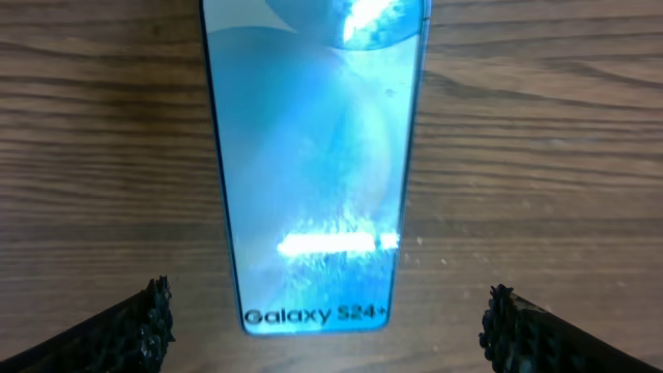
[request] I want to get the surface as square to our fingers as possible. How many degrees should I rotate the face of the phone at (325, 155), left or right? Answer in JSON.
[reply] {"turn": "left", "degrees": 5}
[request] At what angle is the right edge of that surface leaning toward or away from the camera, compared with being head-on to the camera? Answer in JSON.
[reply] {"direction": "away", "degrees": 4}
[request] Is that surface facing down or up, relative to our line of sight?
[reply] down
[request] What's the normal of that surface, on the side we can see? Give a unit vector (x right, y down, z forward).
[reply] (0.08, 0.43, -0.90)
